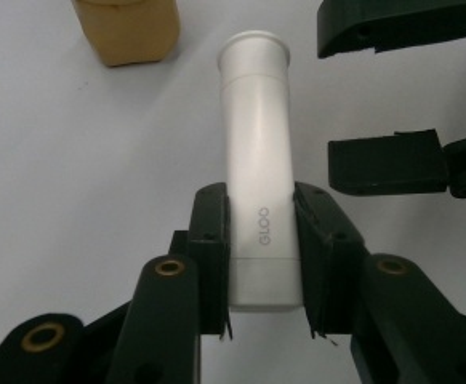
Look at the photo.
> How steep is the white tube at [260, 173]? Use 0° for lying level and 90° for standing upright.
2°.
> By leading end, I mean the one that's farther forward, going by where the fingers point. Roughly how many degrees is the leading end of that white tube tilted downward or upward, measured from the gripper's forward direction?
Up by 54°.
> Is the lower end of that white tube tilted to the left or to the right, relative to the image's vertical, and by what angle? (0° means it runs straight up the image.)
Right by 5°.
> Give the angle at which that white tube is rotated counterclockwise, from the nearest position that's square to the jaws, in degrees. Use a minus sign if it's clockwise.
3
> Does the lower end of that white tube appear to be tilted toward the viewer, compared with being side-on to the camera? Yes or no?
Yes.
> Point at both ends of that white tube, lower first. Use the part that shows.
[271, 309] and [247, 31]
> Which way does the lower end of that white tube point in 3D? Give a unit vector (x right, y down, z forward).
x=0.05, y=0.95, z=-0.32
